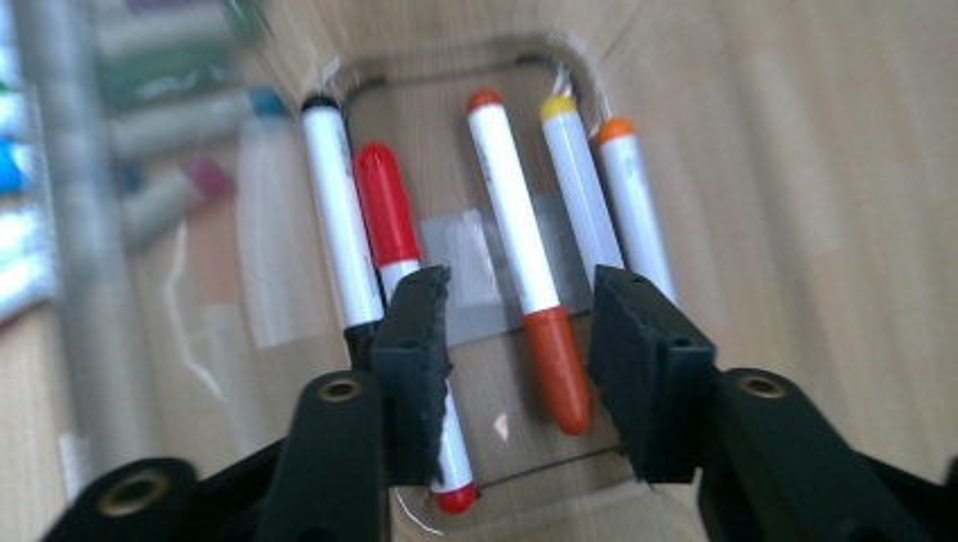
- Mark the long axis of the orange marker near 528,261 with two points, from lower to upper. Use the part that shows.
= 577,434 and 480,90
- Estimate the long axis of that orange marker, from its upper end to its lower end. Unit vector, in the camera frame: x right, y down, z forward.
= [0.26, 0.96, -0.08]
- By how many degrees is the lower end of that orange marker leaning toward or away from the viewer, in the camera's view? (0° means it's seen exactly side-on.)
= 5 deg toward
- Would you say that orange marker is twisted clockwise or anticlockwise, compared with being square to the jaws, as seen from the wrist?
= Anticlockwise
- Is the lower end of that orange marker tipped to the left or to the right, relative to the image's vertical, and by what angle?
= 16 deg right
